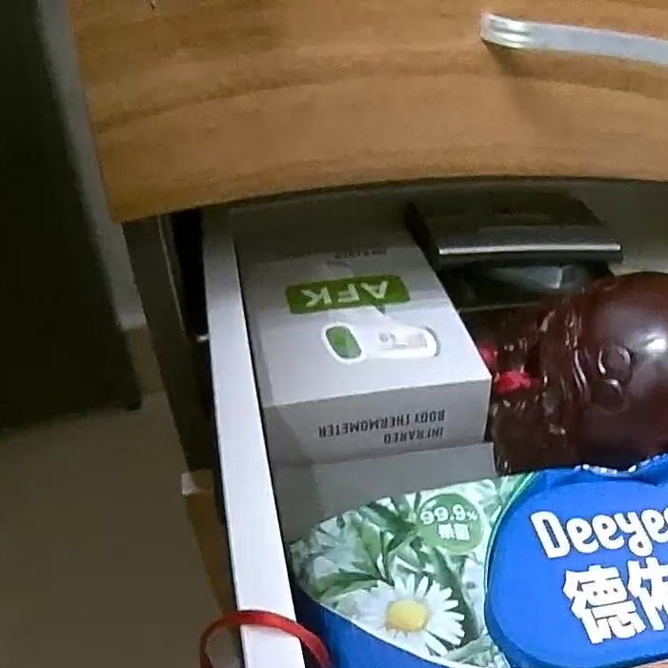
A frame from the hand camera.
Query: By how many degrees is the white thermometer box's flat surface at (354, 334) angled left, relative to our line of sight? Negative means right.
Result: 0
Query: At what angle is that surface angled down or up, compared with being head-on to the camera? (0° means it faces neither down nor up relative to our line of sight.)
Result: up by 53 degrees
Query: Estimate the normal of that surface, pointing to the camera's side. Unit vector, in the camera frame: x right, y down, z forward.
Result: (-0.02, -0.80, -0.59)
